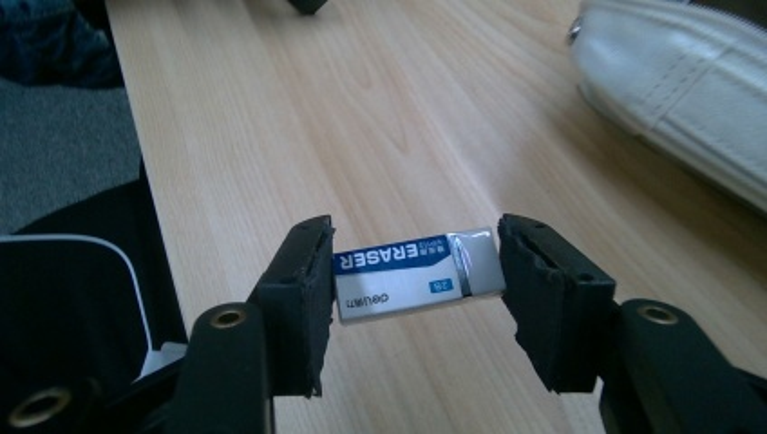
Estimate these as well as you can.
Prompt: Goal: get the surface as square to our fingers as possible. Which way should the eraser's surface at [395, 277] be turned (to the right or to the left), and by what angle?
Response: Turn it right by 5 degrees

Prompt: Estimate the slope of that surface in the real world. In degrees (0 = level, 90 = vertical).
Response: 10 degrees

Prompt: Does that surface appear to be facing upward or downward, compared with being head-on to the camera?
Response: Up

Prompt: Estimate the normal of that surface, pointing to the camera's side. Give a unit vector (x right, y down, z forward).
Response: [-0.07, -0.30, -0.95]

